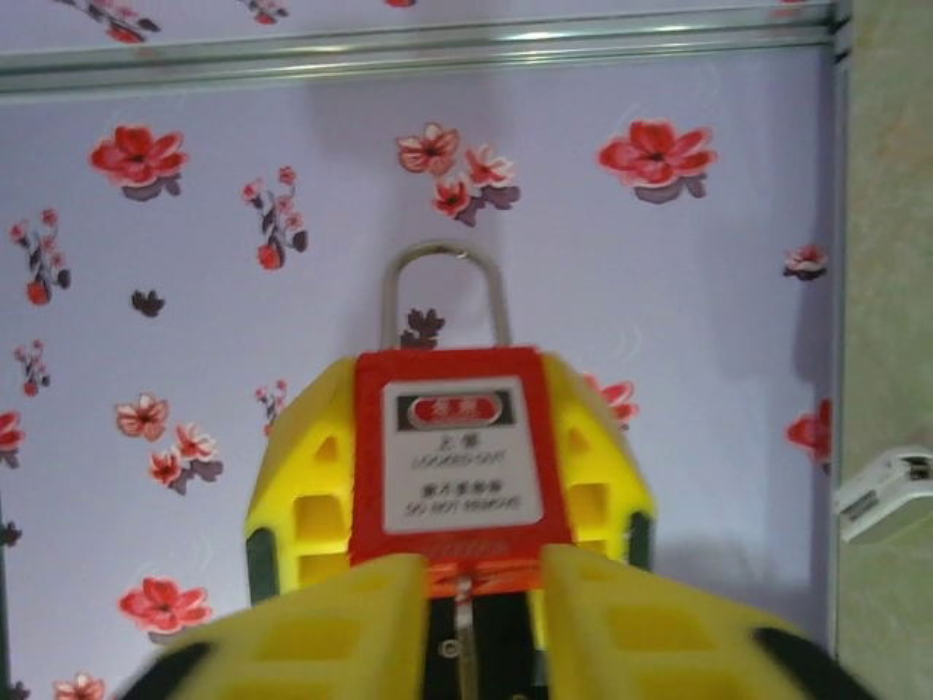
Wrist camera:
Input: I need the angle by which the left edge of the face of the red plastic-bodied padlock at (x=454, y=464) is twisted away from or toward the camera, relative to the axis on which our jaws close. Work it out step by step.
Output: Normal (right, down, forward): x=0.03, y=-0.59, z=-0.80
Line between the fingertips: x=1.00, y=-0.03, z=-0.02
Result: 4° toward the camera
